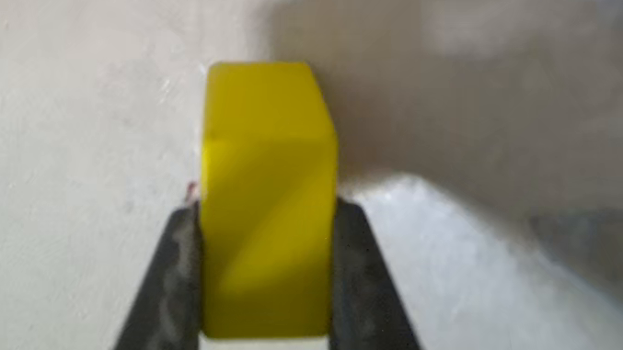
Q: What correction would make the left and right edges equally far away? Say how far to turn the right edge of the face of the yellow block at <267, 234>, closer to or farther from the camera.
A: turn it 1 degree closer to the camera
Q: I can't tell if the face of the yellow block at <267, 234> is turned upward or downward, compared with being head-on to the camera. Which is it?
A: downward
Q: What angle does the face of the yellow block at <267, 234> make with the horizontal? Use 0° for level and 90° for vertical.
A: 36 degrees
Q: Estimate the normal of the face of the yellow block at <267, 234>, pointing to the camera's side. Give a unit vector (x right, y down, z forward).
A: x=0.09, y=0.38, z=-0.92
